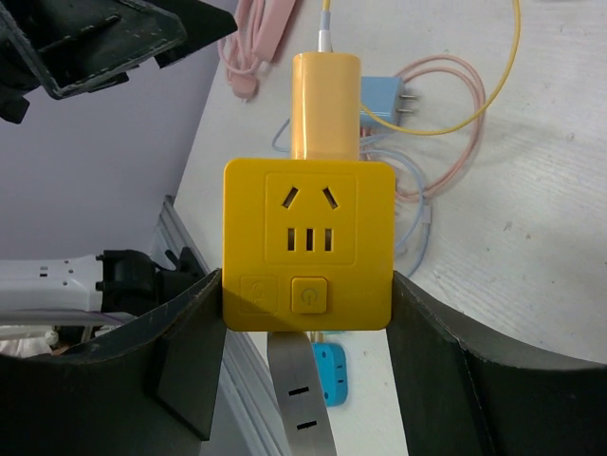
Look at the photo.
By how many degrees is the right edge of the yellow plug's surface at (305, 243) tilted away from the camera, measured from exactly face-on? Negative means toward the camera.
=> 2
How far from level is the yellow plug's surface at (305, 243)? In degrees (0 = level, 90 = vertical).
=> 54°
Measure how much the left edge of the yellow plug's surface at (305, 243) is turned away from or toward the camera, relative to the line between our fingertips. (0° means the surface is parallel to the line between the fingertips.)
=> toward by 3°
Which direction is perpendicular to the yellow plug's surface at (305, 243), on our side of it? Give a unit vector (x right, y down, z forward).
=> [0.03, -0.02, -1.00]
